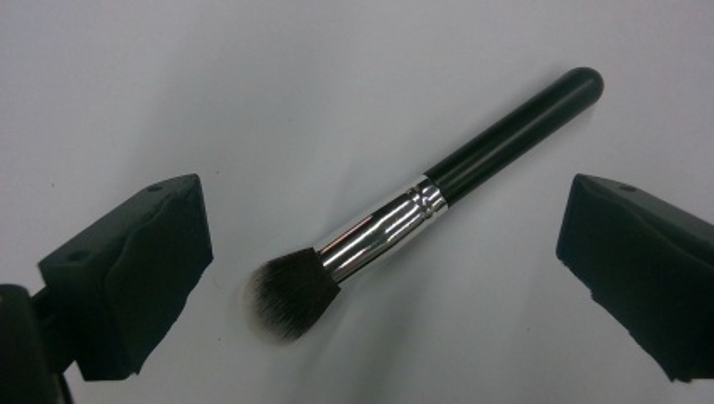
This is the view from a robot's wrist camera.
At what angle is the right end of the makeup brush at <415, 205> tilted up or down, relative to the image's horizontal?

35° up

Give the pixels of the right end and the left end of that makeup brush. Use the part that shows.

<598, 74> and <255, 319>

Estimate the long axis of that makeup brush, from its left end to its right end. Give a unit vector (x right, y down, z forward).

[0.82, -0.57, 0.06]

